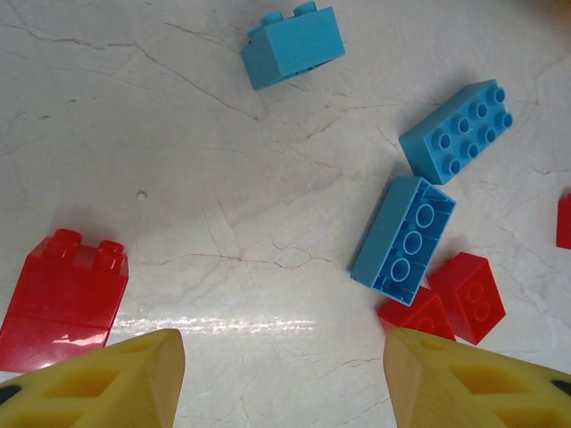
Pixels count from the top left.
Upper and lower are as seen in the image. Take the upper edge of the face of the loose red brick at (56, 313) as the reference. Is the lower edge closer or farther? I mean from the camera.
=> Farther.
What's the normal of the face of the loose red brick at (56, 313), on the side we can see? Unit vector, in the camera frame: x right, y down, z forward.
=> [0.42, 0.09, -0.90]
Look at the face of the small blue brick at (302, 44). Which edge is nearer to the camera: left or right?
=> The left edge.
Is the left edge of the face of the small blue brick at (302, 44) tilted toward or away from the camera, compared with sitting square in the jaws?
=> Toward the camera.
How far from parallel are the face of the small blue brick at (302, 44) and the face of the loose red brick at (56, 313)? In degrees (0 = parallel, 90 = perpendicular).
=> 2°.
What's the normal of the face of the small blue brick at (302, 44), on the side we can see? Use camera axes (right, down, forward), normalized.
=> [0.40, 0.12, -0.91]
